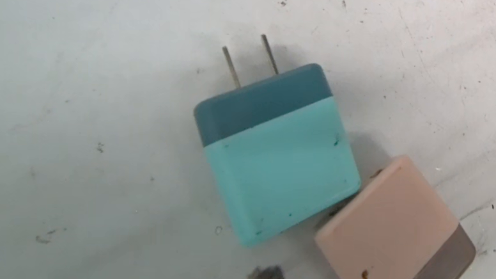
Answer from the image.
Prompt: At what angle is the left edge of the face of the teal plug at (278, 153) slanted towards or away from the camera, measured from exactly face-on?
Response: towards by 7 degrees

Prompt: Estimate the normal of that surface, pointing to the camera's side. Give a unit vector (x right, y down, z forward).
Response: (0.06, -0.02, -1.00)

